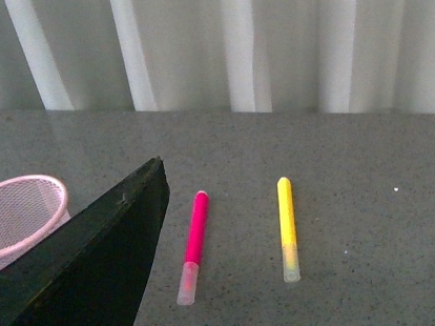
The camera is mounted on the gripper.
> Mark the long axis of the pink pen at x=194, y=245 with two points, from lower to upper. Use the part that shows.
x=185, y=304 and x=203, y=190
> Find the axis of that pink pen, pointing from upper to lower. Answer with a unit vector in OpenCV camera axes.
(-0.08, 0.69, -0.72)
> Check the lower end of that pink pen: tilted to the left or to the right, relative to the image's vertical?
left
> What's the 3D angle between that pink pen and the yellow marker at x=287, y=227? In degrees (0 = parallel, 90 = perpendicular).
4°
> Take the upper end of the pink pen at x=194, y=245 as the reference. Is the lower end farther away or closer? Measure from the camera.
closer
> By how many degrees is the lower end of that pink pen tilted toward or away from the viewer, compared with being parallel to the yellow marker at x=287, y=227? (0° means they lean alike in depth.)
toward by 3°
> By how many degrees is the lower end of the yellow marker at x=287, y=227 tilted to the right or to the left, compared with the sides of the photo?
right by 5°
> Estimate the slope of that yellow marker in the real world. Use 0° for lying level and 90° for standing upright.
8°
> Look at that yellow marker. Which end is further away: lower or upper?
upper
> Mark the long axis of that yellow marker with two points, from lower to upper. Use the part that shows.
x=292, y=282 and x=283, y=177
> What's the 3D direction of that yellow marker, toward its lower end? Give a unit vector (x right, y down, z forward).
(-0.05, 0.73, -0.68)
